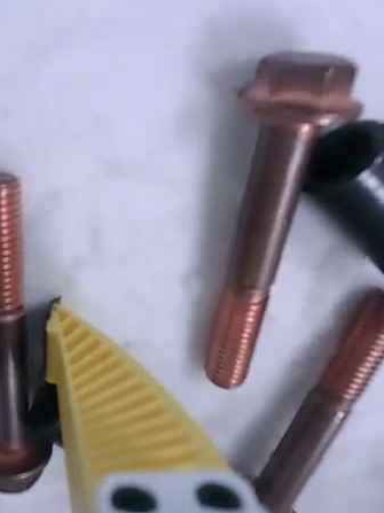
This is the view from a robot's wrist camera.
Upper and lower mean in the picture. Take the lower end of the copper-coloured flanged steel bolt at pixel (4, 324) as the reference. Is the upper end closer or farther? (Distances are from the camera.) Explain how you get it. Ends: upper (0, 173); lower (8, 492)
Axis, lower to upper (right, down, forward): [0.09, -0.94, -0.33]
Result: closer
